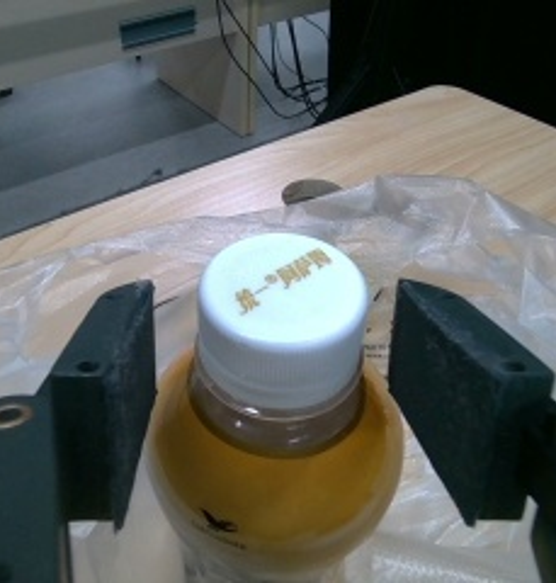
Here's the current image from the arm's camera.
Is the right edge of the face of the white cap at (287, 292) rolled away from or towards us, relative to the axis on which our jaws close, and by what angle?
1 degree towards.

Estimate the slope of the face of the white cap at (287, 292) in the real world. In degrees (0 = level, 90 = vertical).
3 degrees.

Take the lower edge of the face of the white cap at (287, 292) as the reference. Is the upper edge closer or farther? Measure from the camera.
Farther.

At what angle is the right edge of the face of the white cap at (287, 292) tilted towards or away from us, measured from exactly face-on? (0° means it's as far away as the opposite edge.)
7 degrees away.

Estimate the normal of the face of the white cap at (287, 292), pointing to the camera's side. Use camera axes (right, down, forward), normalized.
(0.07, -0.68, -0.73)

